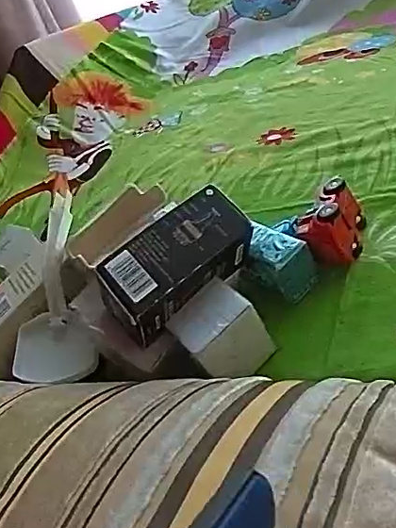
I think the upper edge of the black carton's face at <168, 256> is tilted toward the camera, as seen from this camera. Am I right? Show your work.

Normal (right, down, forward): [0.03, -0.49, -0.87]
Result: no

